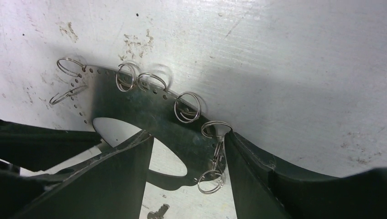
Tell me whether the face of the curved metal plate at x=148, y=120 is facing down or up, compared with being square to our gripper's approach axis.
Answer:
Up
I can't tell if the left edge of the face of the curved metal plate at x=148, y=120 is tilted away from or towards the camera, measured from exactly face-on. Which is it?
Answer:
Away
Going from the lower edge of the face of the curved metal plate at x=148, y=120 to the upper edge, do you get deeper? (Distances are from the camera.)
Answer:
Nope
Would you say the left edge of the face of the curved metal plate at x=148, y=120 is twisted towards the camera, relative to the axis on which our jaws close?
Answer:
Nope
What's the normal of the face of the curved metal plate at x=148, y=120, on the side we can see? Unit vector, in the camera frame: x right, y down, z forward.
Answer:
(-0.39, 0.43, -0.81)
